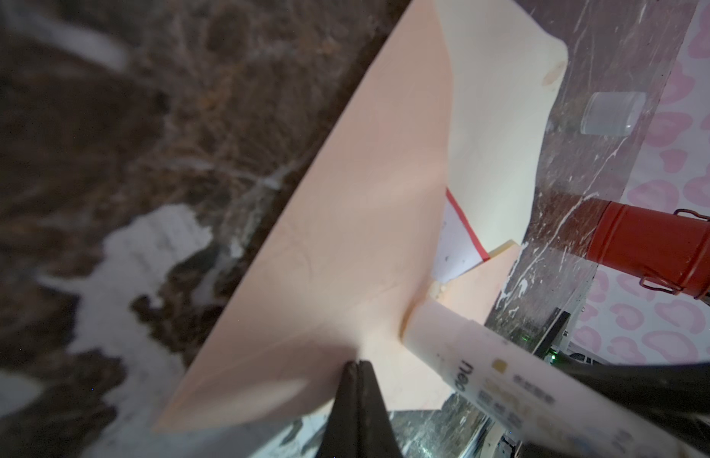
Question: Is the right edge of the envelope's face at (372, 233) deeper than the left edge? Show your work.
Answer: Normal (right, down, forward): (0.60, 0.32, -0.73)
Result: Yes.

